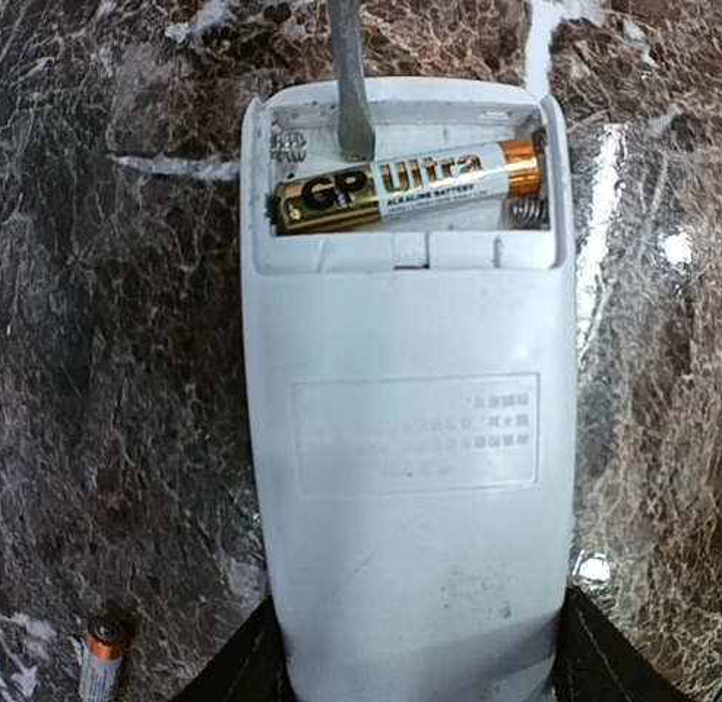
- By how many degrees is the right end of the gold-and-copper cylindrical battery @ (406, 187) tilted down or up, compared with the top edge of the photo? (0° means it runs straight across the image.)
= 12° up
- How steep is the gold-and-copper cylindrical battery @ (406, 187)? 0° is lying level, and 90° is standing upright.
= 3°
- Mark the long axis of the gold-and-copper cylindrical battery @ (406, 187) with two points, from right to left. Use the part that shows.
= (542, 163) and (271, 219)
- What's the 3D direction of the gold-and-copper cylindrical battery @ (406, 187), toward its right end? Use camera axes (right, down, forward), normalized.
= (0.97, -0.23, -0.05)
